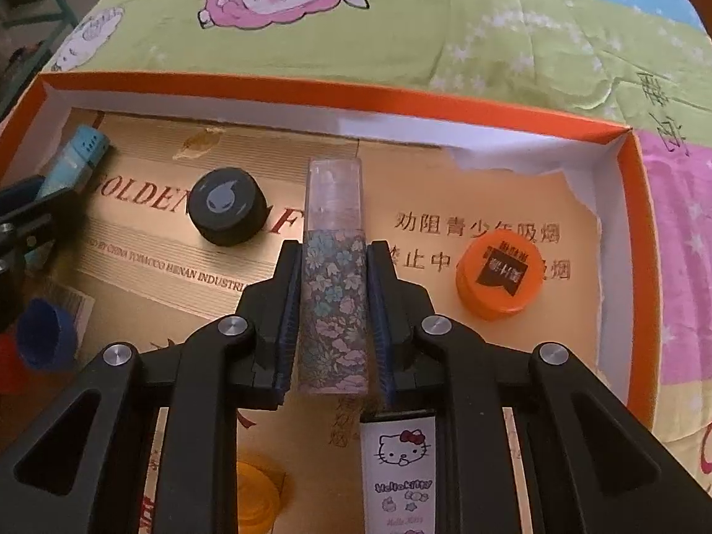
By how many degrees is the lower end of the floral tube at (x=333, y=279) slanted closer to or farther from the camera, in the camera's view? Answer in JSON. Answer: {"direction": "closer", "degrees": 20}
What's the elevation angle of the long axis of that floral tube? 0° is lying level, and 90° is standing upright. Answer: 3°
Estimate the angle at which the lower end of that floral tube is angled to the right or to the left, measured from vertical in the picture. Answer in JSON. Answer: {"direction": "none", "degrees": 0}
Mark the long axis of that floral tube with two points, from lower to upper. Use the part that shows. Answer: (x=333, y=399) and (x=334, y=157)
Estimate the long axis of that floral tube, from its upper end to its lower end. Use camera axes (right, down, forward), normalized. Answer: x=0.02, y=0.94, z=-0.33
